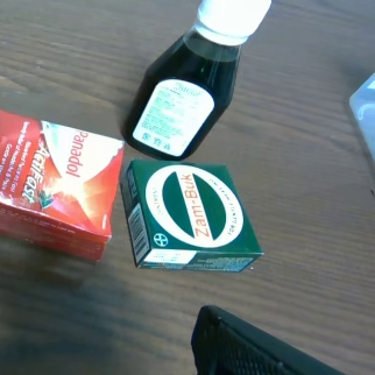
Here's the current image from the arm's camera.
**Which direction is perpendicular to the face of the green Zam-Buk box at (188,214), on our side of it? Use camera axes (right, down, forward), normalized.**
(0.39, -0.55, -0.74)

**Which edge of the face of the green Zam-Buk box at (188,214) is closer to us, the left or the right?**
The left edge

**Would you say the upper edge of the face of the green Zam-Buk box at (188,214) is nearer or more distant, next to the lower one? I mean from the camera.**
More distant

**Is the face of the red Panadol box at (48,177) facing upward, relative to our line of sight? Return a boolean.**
True

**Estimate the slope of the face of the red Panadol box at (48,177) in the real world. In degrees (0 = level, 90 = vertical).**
6°

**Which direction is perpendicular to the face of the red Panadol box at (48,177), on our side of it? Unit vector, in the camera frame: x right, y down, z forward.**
(0.46, -0.49, -0.74)

